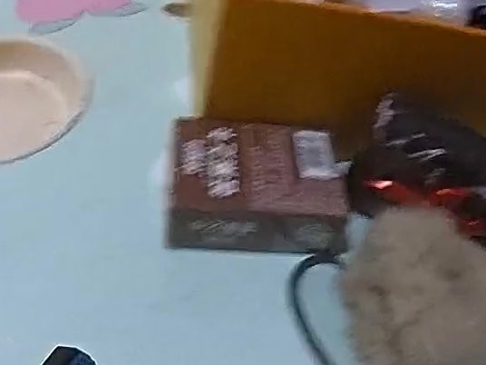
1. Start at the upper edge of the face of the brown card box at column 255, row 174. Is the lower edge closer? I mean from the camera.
yes
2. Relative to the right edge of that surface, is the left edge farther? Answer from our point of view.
no
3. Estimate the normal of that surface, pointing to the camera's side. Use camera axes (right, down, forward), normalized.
[0.18, -0.64, -0.75]
